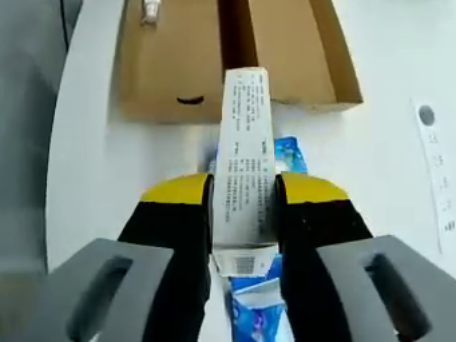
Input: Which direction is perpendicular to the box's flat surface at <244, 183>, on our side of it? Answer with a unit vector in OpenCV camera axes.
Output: [-0.07, -0.50, -0.86]
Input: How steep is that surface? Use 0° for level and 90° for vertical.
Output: 24 deg
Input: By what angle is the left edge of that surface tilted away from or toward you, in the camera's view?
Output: 2 deg away
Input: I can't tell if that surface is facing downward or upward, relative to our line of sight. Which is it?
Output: up
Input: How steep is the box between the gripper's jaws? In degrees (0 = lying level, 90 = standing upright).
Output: 20 deg
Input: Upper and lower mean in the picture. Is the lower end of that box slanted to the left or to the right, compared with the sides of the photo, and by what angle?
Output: 2 deg left
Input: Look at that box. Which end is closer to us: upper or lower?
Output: lower
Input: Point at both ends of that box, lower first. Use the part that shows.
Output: <240, 276> and <248, 68>
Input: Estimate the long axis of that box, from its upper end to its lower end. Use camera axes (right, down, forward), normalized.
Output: [-0.07, 0.87, -0.48]
